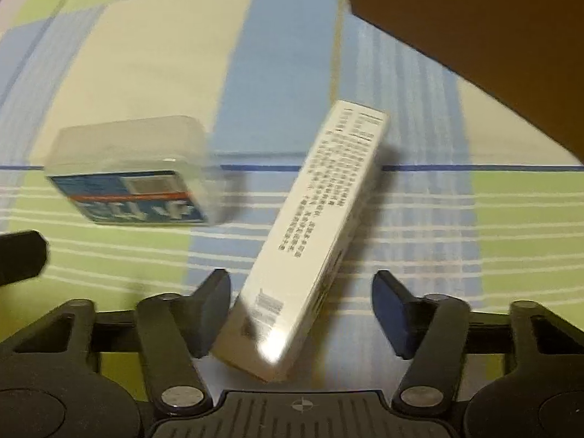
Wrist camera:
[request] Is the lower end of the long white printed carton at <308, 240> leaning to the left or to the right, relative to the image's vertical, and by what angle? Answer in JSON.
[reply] {"direction": "left", "degrees": 25}
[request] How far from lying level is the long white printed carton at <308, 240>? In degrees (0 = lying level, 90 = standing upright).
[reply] 13 degrees.
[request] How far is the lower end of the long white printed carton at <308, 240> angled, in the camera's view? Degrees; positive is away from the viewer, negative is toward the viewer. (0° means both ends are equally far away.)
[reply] -32
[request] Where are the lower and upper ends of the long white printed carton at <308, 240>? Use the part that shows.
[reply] <245, 372> and <368, 105>
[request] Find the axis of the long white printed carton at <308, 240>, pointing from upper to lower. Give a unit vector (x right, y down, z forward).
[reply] x=-0.39, y=0.78, z=-0.50
